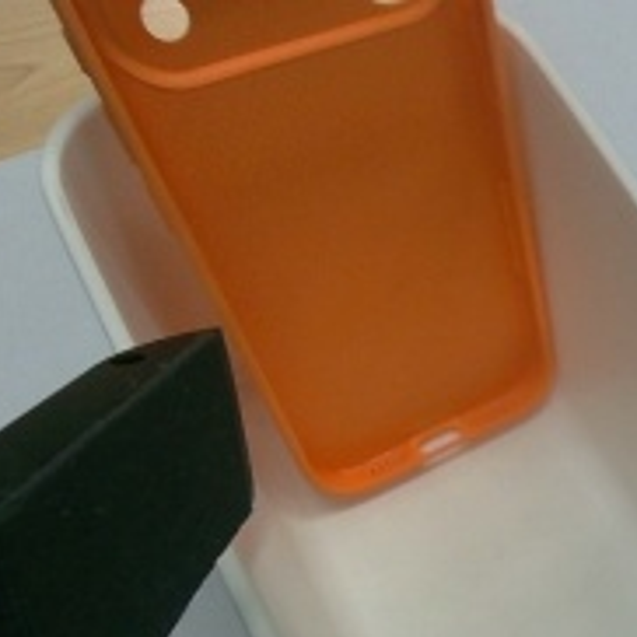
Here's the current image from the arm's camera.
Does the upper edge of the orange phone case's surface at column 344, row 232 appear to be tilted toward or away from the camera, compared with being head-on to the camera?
toward
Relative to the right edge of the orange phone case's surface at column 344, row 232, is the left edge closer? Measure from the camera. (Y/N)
Y
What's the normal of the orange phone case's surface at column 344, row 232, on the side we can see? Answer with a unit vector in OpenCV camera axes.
(0.22, 0.47, -0.86)
